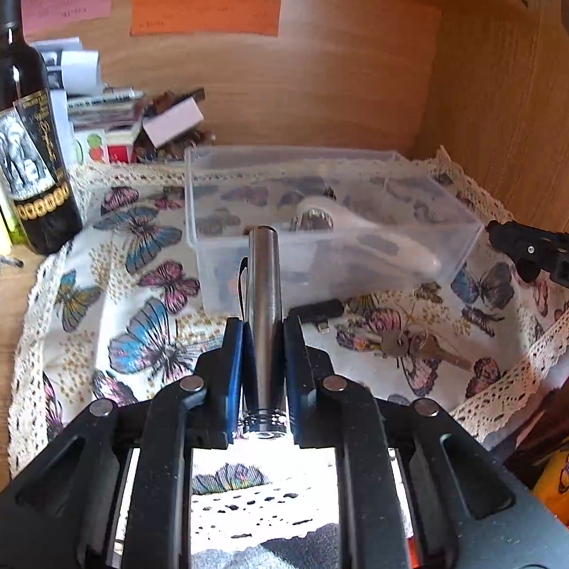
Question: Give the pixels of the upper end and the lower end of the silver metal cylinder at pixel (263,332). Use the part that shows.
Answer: (262,226) and (264,437)

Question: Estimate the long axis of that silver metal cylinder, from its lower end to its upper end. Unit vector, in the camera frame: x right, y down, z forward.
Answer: [-0.06, -0.75, 0.66]

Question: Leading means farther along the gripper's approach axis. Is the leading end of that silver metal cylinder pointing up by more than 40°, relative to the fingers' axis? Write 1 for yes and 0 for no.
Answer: 0

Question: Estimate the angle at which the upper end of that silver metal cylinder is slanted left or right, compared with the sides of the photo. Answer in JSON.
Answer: {"direction": "none", "degrees": 0}

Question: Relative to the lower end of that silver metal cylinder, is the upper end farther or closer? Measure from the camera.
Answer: Farther.

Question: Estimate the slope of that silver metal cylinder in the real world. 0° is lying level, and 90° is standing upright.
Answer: 2°.

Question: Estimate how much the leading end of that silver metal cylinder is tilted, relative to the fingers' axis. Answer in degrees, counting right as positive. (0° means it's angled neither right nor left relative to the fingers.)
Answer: 0

